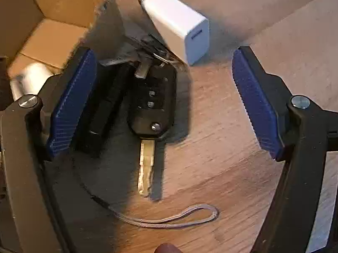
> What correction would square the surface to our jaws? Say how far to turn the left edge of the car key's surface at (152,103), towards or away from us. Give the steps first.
Normal (right, down, forward): [-0.12, -0.29, -0.95]
Line between the fingertips: [1.00, 0.00, 0.02]
Result: Turn it 8° towards us
